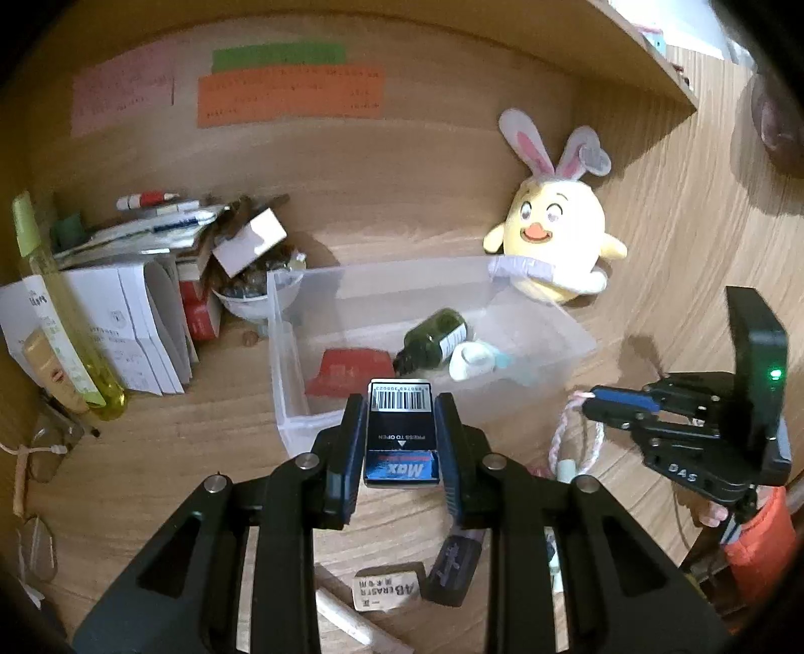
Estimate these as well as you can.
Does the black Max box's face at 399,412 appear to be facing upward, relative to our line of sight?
Yes

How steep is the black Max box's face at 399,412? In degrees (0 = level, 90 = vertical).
6°

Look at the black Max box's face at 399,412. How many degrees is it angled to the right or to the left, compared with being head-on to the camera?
Left by 1°

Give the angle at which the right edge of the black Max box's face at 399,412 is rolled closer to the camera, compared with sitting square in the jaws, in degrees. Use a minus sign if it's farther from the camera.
1

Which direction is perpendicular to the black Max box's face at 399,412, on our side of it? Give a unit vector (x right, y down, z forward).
(0.00, -0.79, -0.62)

